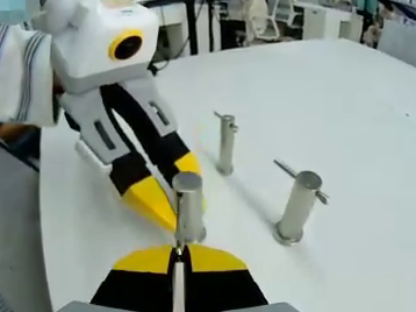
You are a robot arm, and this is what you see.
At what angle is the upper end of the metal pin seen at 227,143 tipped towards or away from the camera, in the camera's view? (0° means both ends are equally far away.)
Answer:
towards by 36 deg
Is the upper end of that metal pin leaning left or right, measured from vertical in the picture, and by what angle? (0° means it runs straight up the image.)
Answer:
right by 4 deg
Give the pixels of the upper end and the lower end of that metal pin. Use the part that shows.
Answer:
229,112 and 224,174
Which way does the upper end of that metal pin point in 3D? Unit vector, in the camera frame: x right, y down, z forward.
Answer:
(0.02, -0.79, -0.62)
